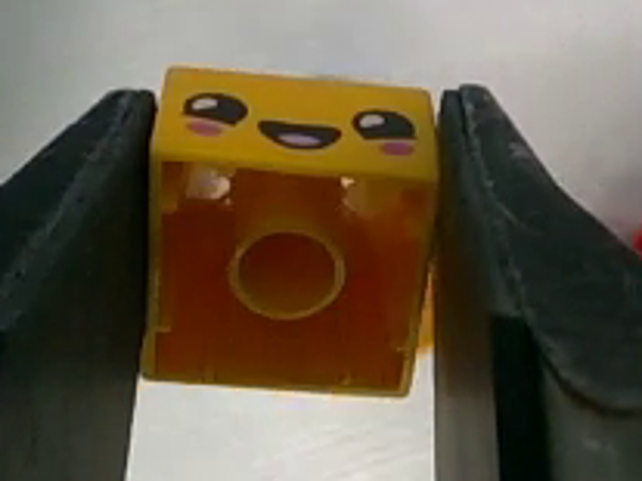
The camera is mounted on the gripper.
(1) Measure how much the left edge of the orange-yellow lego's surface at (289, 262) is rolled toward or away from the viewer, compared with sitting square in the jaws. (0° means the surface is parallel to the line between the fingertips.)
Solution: 0 degrees.
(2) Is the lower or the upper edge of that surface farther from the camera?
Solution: Lower.
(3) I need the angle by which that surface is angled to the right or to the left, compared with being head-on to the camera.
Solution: 2 degrees left.
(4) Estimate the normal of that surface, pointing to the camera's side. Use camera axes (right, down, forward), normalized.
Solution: [-0.01, 0.53, -0.85]
